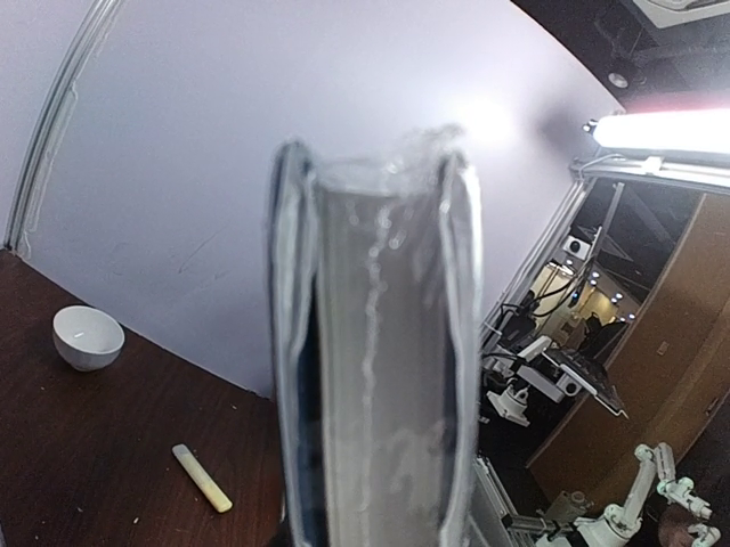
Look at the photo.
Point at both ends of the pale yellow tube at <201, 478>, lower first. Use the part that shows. <228, 510> and <176, 445>
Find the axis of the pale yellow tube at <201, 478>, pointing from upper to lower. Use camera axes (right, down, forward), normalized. x=0.75, y=0.49, z=-0.45
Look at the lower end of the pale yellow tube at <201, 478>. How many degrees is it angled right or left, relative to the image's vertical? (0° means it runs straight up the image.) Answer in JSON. {"direction": "right", "degrees": 39}
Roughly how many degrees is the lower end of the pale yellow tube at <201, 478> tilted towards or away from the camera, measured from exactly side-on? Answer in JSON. {"direction": "towards", "degrees": 24}
